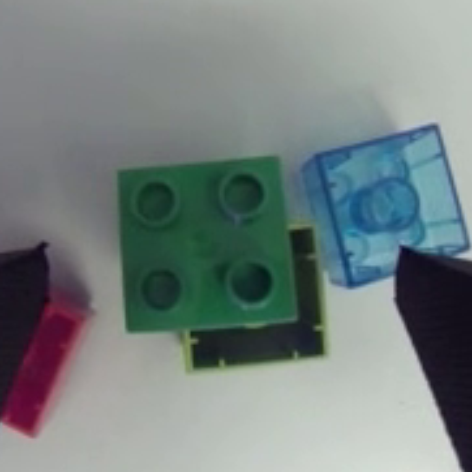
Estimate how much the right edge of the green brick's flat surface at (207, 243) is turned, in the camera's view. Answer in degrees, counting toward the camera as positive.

4

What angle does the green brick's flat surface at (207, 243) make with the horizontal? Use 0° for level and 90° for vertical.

9°.

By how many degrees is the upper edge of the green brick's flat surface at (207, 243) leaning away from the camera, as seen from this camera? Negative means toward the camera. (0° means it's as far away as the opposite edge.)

8

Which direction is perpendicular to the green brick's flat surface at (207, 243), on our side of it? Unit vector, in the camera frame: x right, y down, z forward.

x=-0.03, y=-0.15, z=-0.99

